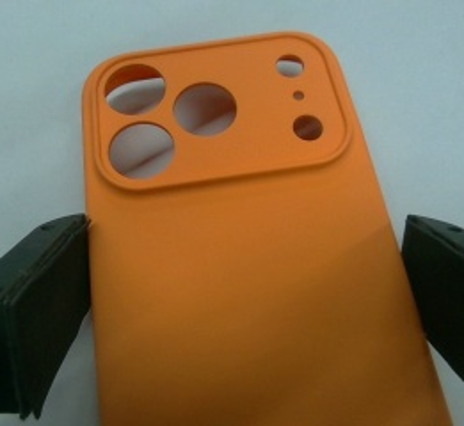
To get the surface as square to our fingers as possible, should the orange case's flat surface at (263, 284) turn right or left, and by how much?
Turn it 3 degrees right.

